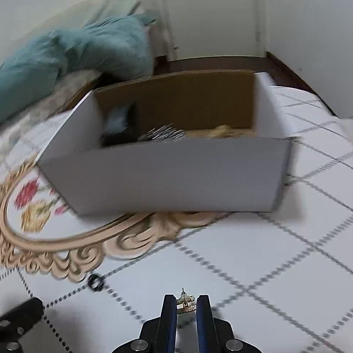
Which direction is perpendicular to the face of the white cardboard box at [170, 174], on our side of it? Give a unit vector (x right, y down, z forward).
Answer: [-0.10, 0.72, -0.68]
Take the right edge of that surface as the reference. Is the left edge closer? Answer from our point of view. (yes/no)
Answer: no
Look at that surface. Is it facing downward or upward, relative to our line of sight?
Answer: downward
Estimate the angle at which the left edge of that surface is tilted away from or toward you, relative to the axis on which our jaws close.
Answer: away from me by 4 degrees
